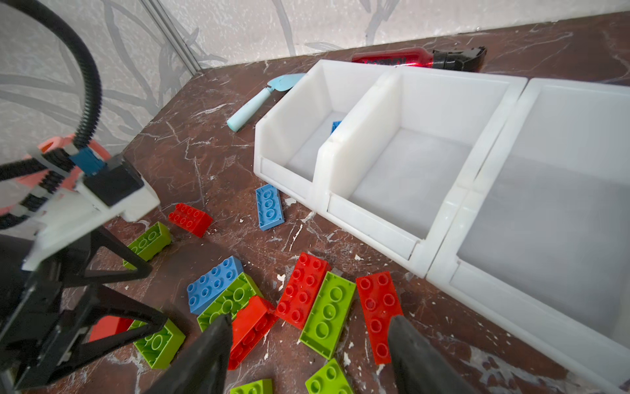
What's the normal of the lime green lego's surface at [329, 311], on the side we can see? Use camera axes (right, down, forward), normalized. (-0.31, -0.56, -0.77)
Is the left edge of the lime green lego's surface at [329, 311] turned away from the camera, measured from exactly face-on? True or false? true
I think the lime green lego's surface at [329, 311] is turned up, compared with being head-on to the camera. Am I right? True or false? true
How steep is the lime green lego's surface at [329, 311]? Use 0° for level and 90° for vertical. 1°
